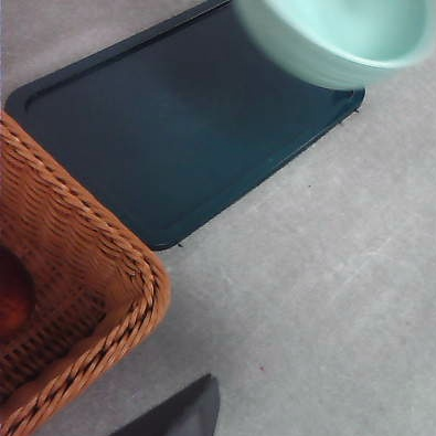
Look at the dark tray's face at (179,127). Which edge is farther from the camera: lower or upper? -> the upper edge
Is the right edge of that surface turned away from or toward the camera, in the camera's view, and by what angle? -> away from the camera by 4 degrees
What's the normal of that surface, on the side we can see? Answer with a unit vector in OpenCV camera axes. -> [0.09, -0.46, -0.88]
